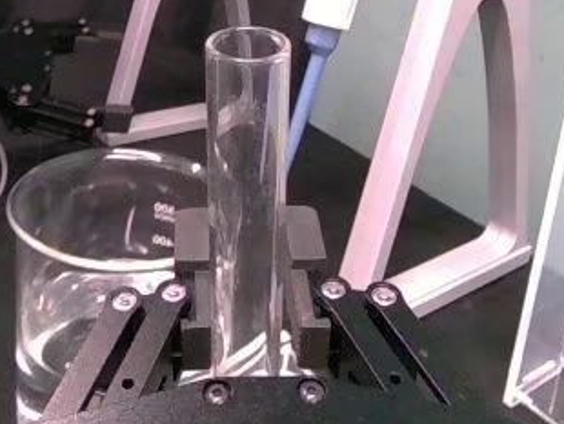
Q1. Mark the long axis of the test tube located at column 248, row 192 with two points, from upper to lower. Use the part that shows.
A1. column 245, row 28 and column 251, row 376

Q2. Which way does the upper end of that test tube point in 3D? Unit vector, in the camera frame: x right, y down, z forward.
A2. [0.01, -0.86, -0.51]

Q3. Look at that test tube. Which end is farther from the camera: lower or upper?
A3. Lower.

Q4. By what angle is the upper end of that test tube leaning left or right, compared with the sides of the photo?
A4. 1° left.

